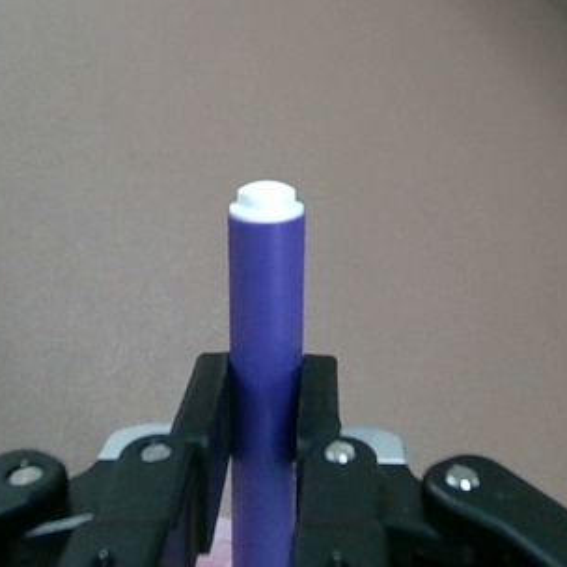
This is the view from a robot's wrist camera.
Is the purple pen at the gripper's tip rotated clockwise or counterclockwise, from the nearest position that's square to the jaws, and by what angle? 2° clockwise
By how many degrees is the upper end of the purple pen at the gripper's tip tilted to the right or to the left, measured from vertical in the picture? 0°
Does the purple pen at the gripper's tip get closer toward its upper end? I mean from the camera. yes
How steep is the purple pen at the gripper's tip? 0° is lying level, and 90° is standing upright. 44°
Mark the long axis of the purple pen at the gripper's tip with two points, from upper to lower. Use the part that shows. 265,181 and 263,566
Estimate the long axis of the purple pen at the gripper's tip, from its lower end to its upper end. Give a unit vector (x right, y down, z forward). (0.01, -0.93, -0.37)
